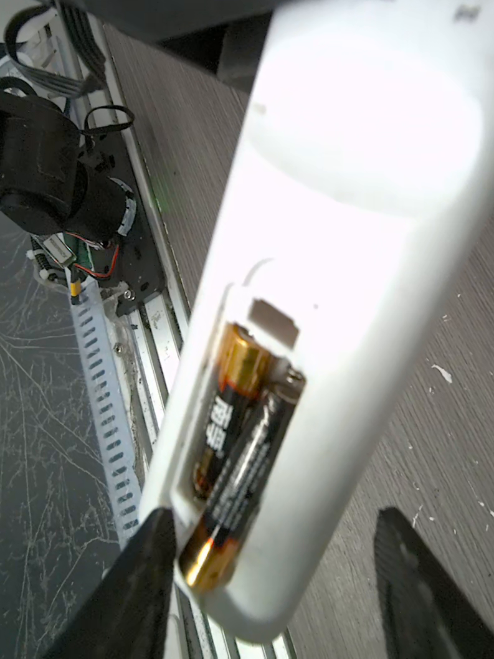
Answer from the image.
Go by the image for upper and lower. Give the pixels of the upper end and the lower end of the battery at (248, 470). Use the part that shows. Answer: (292, 369) and (194, 591)
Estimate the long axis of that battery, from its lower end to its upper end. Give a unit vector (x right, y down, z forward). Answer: [0.38, -0.88, -0.30]
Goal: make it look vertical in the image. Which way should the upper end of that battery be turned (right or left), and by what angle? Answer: Turn it 24 deg left.
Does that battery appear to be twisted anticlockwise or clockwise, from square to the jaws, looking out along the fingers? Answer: Clockwise.
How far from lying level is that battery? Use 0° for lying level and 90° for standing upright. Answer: 11 deg.
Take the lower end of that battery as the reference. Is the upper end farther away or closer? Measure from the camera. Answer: Closer.
